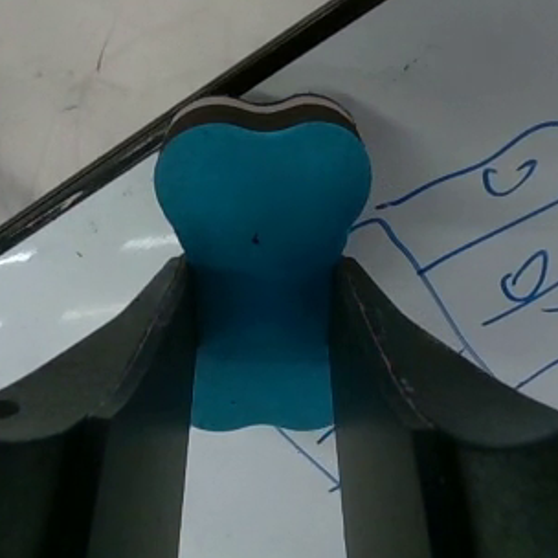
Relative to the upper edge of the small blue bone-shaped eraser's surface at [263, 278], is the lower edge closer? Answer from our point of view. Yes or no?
No.

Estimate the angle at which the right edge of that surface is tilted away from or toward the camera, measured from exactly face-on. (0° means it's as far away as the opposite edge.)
Away by 1 deg.

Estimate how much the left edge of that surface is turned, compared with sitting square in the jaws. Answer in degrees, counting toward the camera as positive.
1

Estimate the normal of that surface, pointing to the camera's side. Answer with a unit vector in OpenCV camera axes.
x=0.03, y=0.58, z=-0.82

